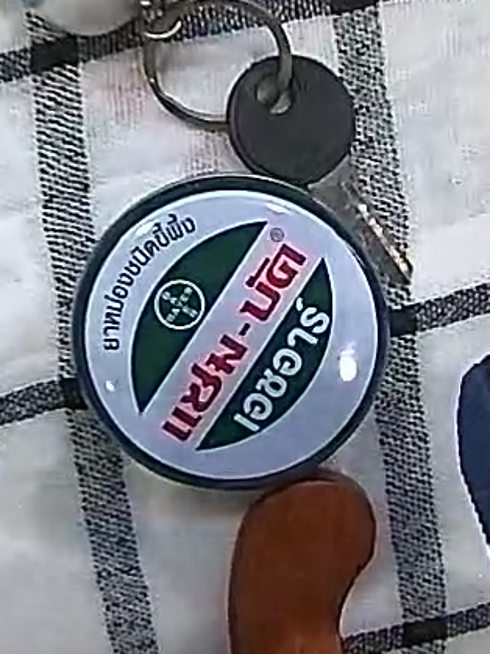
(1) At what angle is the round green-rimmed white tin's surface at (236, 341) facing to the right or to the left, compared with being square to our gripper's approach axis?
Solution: 1 degree left.
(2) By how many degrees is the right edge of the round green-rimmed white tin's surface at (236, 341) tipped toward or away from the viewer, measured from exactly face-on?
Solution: 1 degree away.
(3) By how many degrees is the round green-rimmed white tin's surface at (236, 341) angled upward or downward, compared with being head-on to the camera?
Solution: 6 degrees down.
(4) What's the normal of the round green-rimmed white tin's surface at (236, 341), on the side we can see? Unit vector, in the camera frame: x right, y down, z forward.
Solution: [0.02, 0.09, -1.00]
